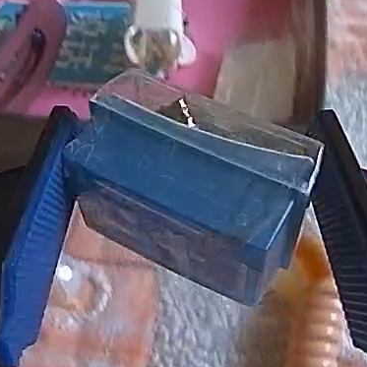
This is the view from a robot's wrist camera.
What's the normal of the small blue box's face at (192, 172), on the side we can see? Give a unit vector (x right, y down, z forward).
x=-0.06, y=-0.45, z=-0.89

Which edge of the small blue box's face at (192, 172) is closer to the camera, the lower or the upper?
Lower.

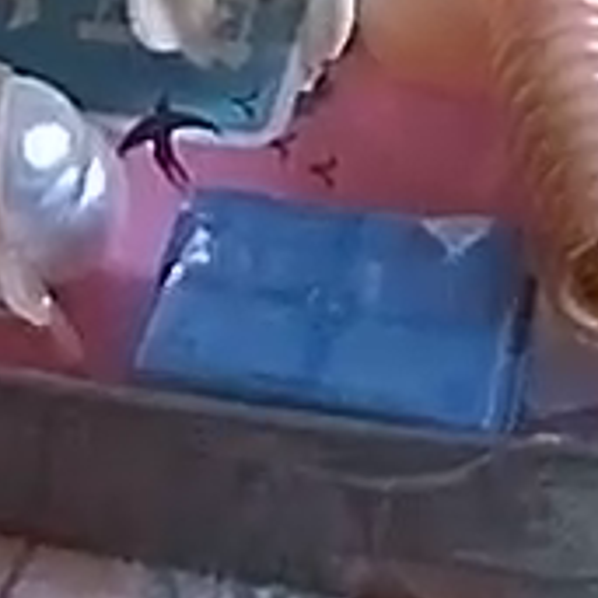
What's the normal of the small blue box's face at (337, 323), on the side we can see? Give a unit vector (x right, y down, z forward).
x=-0.01, y=-0.58, z=-0.81

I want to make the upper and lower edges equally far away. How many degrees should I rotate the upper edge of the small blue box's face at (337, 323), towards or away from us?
Turn it 35 degrees towards us.

